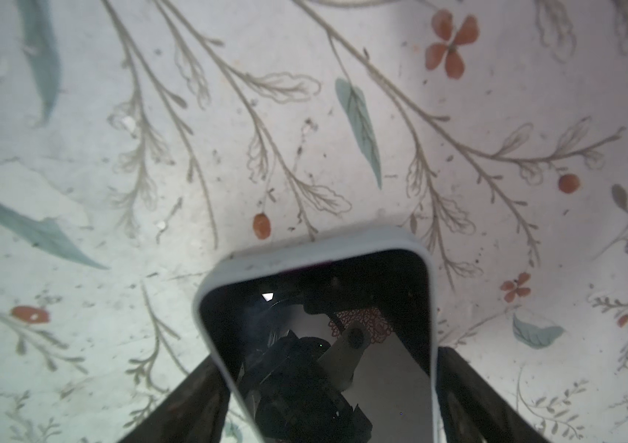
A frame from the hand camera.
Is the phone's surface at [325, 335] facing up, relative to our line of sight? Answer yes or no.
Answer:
no
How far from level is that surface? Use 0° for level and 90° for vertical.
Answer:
5 deg
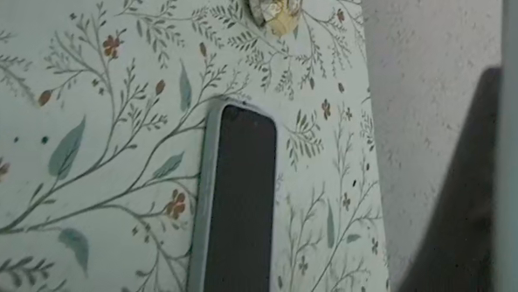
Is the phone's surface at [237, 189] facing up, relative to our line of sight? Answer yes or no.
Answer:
yes
